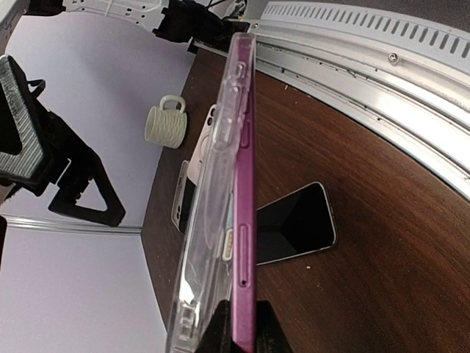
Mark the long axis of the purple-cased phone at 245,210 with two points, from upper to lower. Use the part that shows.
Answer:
248,68 and 241,352
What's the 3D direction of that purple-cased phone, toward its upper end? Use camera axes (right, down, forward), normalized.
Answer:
x=0.04, y=-0.93, z=0.36
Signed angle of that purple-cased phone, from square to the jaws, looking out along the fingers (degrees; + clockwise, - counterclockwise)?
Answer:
2
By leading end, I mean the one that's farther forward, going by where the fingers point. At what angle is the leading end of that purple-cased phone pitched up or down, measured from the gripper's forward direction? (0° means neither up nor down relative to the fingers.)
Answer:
up by 47 degrees
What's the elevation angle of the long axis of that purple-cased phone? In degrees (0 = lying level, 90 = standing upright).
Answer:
7 degrees
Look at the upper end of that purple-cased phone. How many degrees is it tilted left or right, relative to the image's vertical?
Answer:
right by 1 degree
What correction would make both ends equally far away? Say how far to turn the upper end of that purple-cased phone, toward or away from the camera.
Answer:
turn it toward the camera by 19 degrees
